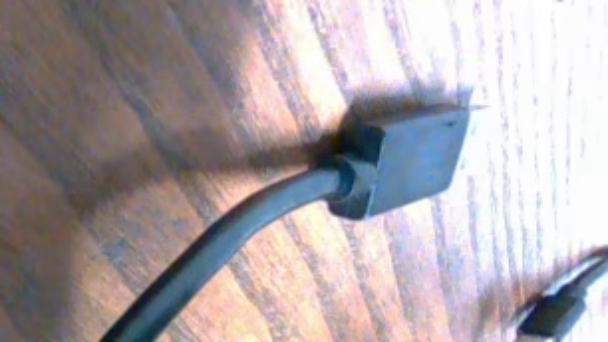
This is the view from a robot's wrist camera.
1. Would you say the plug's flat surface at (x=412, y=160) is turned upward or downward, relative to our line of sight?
down
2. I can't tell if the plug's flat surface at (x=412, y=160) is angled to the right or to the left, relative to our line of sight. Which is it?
right
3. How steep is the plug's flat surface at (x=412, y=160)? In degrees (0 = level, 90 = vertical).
2°
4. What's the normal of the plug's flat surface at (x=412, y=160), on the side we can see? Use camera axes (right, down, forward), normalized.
[0.83, 0.27, -0.49]
